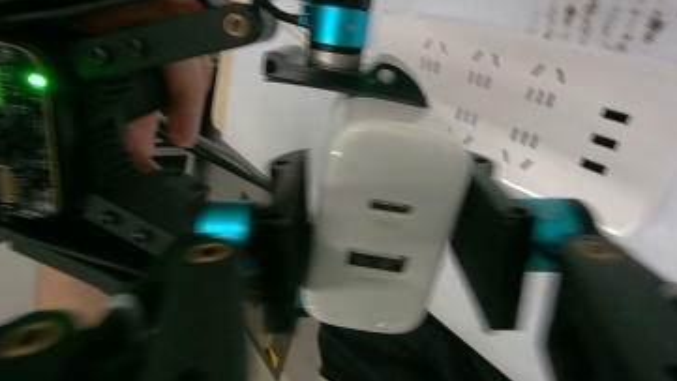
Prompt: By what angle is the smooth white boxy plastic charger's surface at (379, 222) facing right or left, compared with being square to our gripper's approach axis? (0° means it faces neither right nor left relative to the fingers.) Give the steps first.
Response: Normal (right, down, forward): [-0.01, 0.37, -0.93]
Fingers: [-0.01, -0.38, 0.93]
Result: 1° left.

